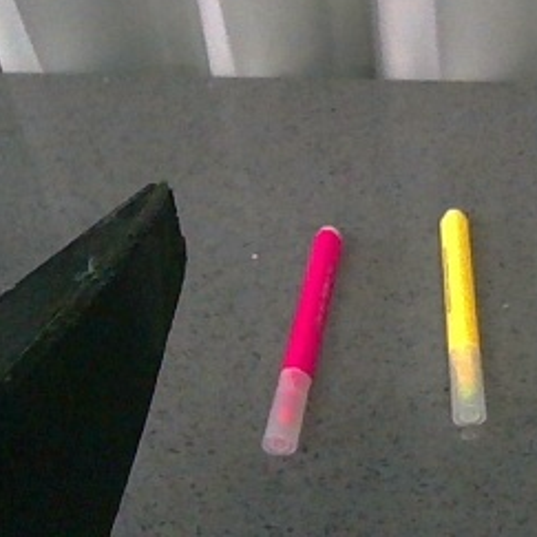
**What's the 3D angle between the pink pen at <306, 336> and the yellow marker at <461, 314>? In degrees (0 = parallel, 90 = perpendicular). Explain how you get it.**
Ends: upper <332, 227>; lower <277, 455>
Axis, lower to upper (right, down, forward): (0.21, -0.73, 0.65)
Other ends: upper <454, 210>; lower <468, 425>
Other axis, lower to upper: (0.11, -0.73, 0.67)
Result: 6 deg

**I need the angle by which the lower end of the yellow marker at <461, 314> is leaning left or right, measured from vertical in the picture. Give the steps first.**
Ends: lower <468, 425>; upper <454, 210>
Result: 4 deg right

